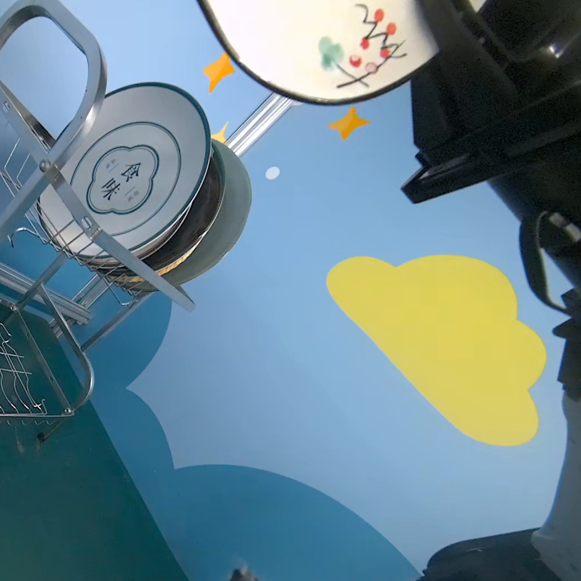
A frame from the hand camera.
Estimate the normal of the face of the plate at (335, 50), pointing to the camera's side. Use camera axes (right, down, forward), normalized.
(0.60, 0.16, -0.79)
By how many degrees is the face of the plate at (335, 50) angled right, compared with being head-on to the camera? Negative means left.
39
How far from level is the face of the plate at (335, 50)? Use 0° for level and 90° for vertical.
73°
